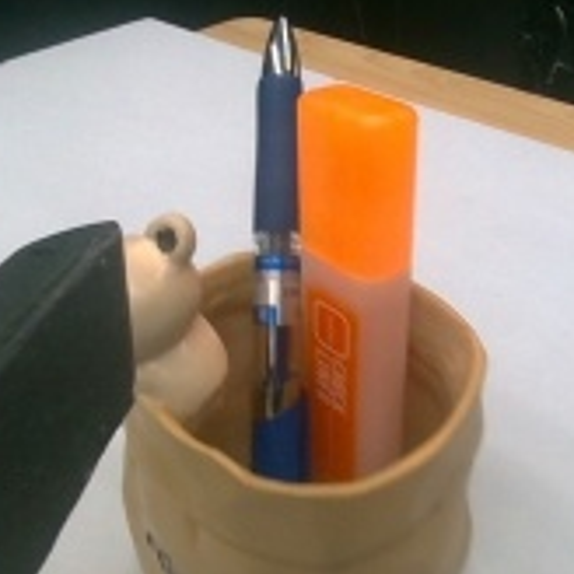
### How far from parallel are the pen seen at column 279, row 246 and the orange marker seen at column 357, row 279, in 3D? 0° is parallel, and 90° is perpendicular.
29°

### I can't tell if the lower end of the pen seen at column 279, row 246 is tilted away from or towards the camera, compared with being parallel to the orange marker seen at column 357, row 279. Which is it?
towards

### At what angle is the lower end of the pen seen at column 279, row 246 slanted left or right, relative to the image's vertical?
1° right

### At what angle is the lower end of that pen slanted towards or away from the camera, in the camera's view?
4° towards

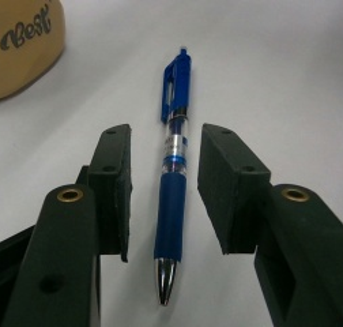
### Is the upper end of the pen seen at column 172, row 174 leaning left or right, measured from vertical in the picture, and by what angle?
3° right

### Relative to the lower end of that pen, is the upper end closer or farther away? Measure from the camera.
farther away

